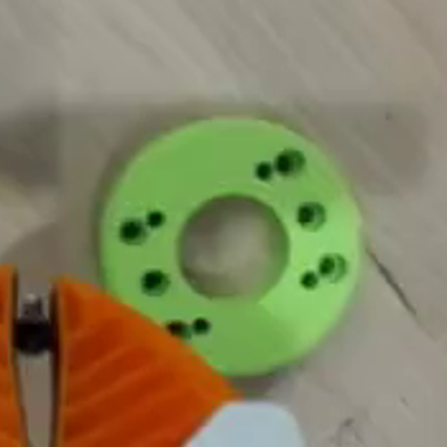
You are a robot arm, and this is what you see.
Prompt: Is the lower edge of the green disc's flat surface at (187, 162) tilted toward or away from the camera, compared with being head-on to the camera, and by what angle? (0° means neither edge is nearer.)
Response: 0 degrees.

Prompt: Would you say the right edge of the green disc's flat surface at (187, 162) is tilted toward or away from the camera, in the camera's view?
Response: Away from the camera.

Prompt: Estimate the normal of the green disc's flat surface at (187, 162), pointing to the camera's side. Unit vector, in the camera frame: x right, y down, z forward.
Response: [0.21, 0.06, -0.98]

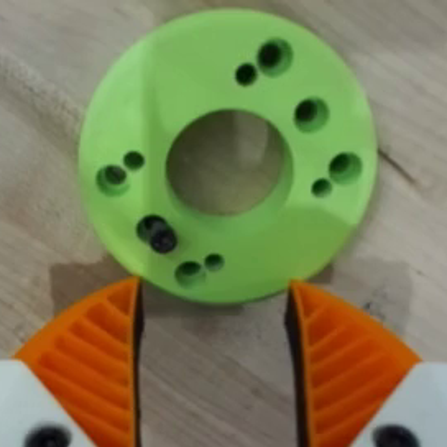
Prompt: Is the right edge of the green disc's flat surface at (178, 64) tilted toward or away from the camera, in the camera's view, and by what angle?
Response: Away from the camera by 1 degree.

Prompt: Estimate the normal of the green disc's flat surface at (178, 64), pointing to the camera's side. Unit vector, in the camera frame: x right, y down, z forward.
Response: [0.09, 0.30, -0.95]

